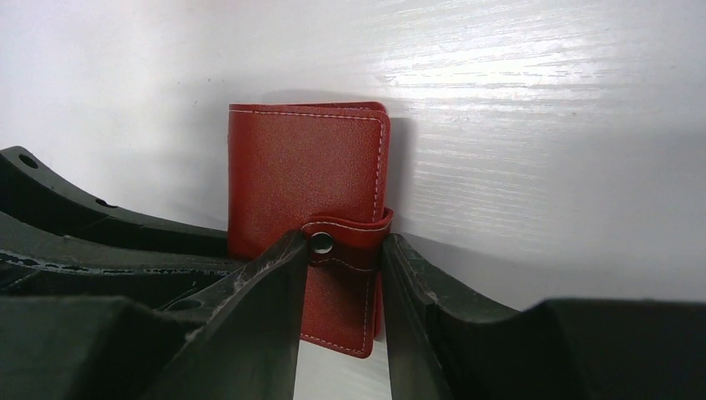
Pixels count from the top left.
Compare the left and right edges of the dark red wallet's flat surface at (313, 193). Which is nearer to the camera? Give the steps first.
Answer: Normal (right, down, forward): [-0.34, 0.21, -0.92]
Result: Right
